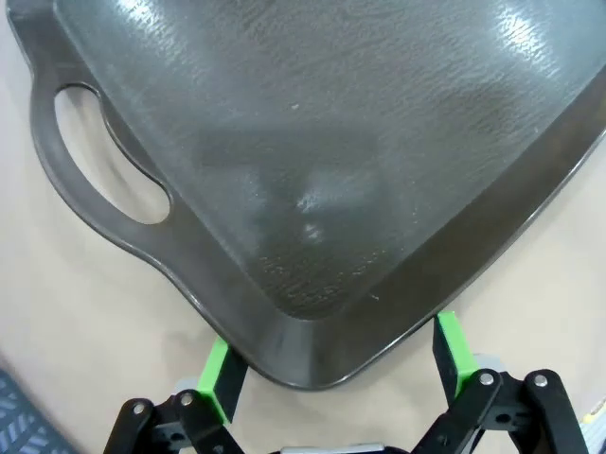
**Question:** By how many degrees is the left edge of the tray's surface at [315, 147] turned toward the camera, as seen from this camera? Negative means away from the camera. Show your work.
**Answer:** Normal (right, down, forward): (0.04, 0.11, -0.99)
Result: 5

